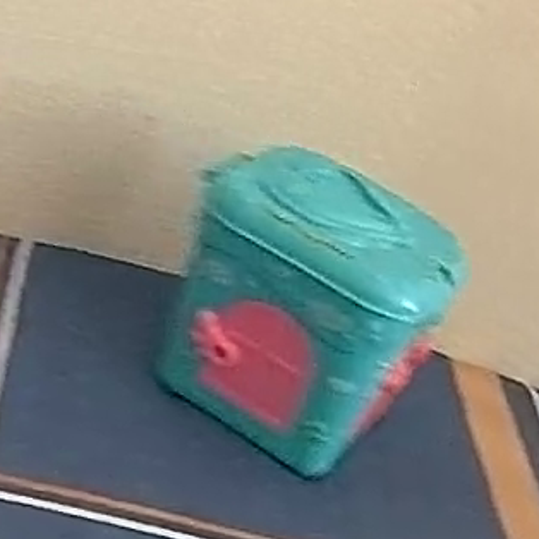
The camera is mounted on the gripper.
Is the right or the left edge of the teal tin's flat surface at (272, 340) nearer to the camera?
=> right
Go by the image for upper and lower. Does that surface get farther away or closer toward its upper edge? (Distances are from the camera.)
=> closer
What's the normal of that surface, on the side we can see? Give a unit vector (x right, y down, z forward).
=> [-0.42, 0.37, -0.83]
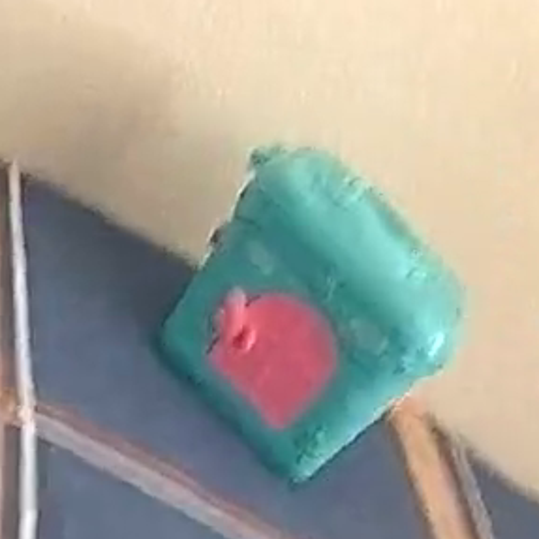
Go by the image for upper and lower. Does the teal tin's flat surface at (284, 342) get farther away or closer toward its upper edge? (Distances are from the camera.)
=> closer
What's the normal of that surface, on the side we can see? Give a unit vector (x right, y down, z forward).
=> [-0.28, 0.27, -0.92]
